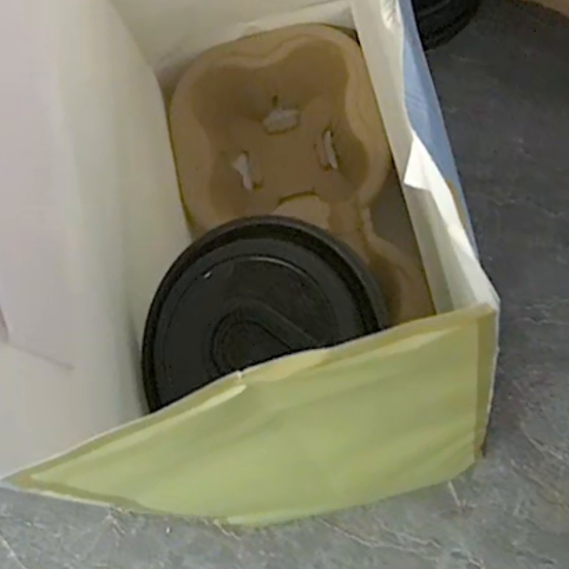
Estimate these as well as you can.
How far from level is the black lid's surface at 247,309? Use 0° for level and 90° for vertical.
6 deg
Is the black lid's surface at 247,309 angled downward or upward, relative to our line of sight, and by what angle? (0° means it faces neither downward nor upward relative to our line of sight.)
up by 8 deg
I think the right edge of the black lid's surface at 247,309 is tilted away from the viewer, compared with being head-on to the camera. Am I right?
no
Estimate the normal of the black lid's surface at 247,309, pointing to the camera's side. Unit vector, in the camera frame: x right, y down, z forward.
x=-0.19, y=-0.16, z=-0.97
